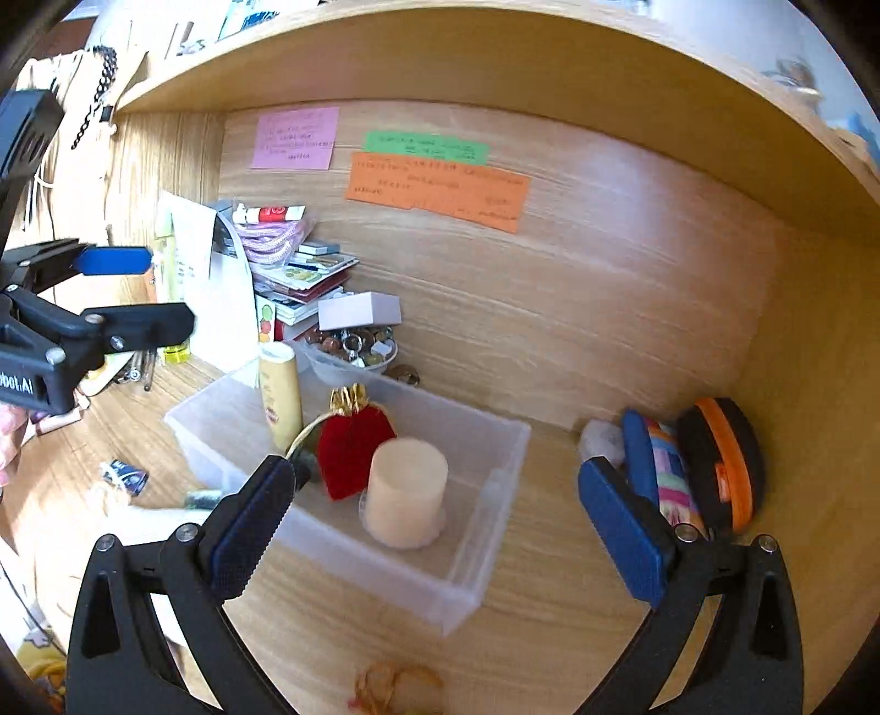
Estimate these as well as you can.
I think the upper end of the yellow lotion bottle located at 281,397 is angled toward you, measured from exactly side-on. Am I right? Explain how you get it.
Ends: upper 275,342; lower 289,453
Axis, lower to upper (right, down, forward): (0.13, -0.89, -0.43)
Result: Yes.
